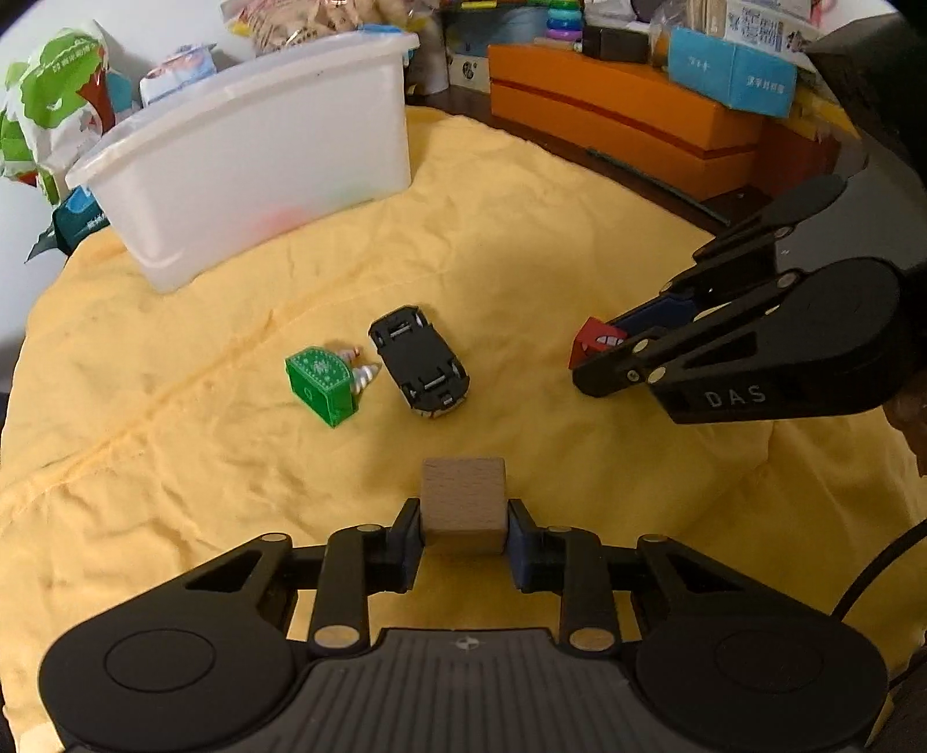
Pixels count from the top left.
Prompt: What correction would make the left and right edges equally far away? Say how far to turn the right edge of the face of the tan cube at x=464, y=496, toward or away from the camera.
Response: turn it away from the camera by 2°

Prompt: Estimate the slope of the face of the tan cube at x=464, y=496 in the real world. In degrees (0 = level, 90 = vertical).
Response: 2°

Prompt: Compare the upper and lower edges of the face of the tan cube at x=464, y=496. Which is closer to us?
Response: lower

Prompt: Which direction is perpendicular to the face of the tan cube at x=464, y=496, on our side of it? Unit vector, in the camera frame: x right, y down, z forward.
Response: (-0.03, -0.62, -0.78)

